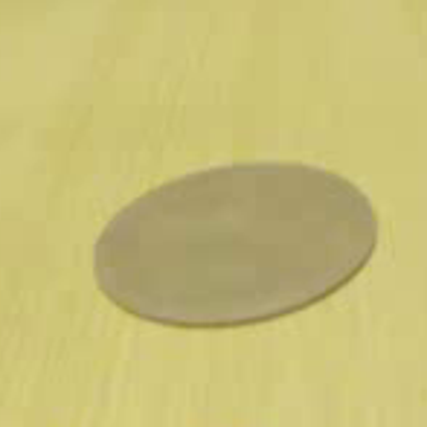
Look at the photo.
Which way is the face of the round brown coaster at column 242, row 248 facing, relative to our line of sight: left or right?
left

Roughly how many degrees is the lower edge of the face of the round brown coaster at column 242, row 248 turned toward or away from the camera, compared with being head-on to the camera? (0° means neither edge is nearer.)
toward the camera by 55 deg

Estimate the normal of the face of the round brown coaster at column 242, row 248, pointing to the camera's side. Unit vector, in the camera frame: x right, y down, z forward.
(-0.19, -0.83, -0.52)

